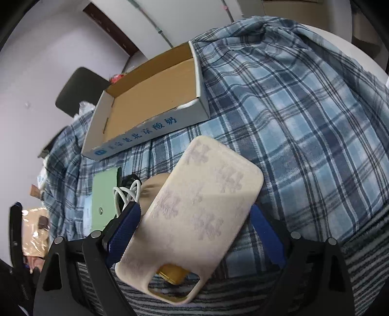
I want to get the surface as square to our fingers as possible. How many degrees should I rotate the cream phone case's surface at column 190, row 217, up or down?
turn it down by 30 degrees
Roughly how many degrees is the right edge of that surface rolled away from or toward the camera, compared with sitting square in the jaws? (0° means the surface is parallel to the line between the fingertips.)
away from the camera by 4 degrees
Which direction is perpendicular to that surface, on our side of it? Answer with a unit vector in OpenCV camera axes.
(0.08, -0.29, -0.95)
